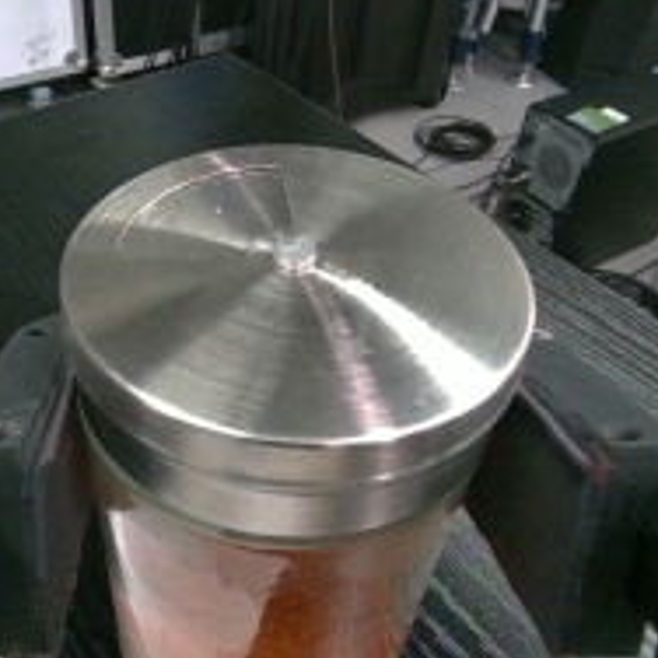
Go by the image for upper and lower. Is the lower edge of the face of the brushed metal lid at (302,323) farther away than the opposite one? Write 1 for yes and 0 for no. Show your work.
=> Normal (right, down, forward): x=0.12, y=-0.71, z=-0.69
Result: 0
